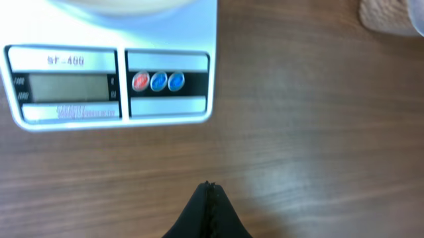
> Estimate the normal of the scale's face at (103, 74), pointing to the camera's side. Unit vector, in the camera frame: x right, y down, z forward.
(0.32, 0.31, -0.90)
